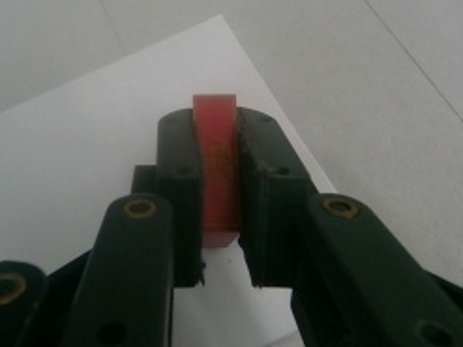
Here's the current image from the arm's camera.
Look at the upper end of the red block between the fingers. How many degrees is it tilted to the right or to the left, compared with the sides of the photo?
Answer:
4 degrees to the left
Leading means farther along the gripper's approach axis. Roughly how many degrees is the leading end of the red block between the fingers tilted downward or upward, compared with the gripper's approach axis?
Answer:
42 degrees upward
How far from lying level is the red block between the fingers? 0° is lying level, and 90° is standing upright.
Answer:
8 degrees
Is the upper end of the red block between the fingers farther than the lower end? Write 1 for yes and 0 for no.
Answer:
1
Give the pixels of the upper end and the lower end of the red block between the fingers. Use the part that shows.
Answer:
column 213, row 95 and column 224, row 246
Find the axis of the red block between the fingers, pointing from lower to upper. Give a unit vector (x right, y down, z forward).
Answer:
x=-0.08, y=-0.92, z=0.38
